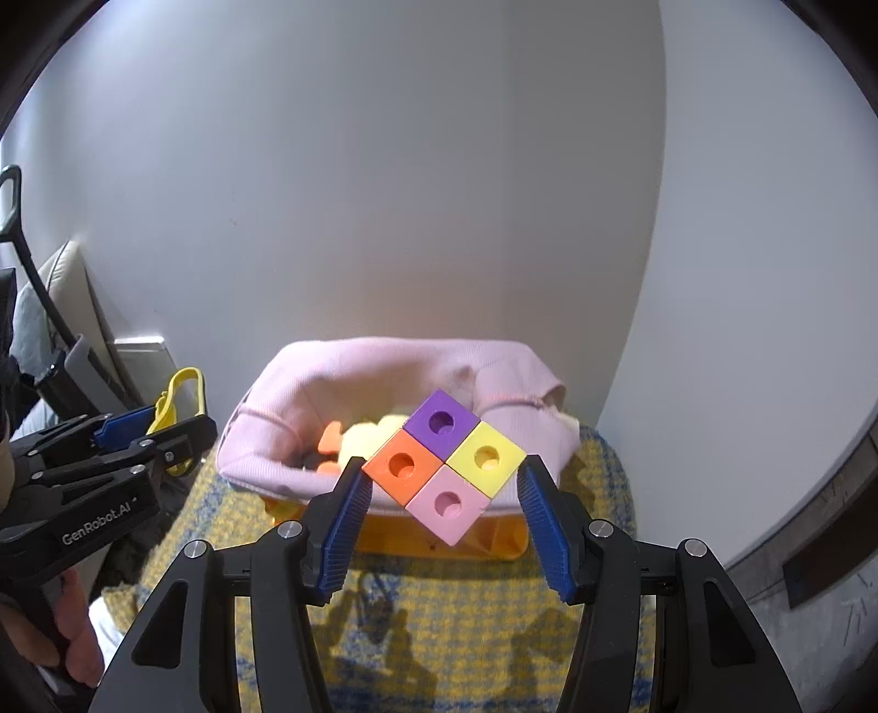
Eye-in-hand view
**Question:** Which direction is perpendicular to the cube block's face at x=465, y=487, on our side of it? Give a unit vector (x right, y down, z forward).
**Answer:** (-0.04, -0.51, -0.86)

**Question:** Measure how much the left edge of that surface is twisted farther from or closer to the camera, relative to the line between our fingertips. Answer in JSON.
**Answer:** {"direction": "farther", "degrees": 1}

